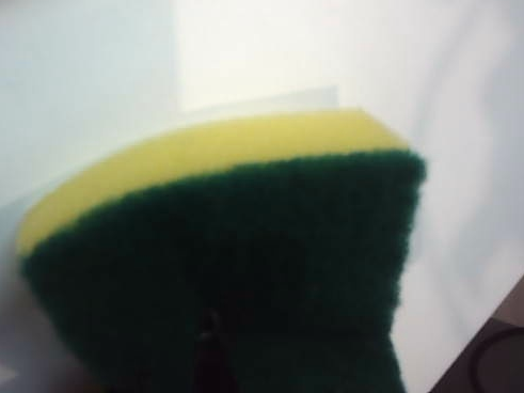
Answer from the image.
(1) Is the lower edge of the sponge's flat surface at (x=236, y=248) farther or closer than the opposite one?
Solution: Farther.
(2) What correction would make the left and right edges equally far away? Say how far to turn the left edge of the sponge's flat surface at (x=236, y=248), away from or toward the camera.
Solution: Turn it 29 degrees away from the camera.
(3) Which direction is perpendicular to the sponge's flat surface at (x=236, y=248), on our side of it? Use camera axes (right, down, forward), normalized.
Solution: x=0.50, y=0.23, z=-0.83
